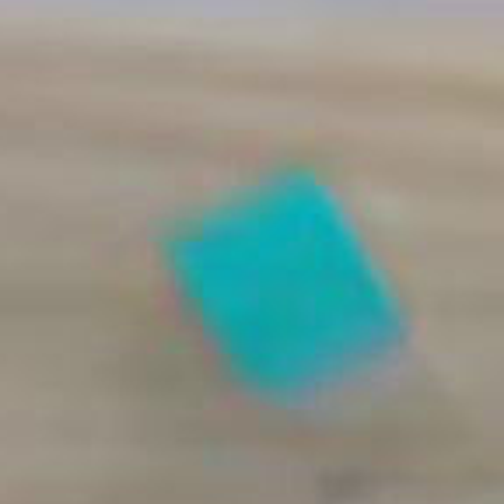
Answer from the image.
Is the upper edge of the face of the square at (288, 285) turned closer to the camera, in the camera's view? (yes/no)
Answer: no
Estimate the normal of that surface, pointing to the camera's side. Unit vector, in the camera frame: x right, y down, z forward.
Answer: x=-0.18, y=-0.22, z=-0.96
